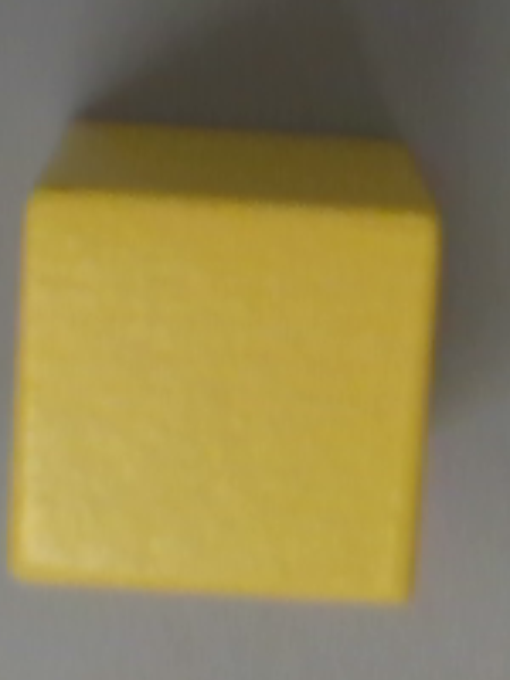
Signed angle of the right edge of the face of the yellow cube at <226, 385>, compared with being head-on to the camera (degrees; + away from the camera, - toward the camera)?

2

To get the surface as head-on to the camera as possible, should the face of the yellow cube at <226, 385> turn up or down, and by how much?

Turn it up by 19°.

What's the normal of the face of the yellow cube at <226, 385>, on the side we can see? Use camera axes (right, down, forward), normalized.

x=0.04, y=0.30, z=-0.95

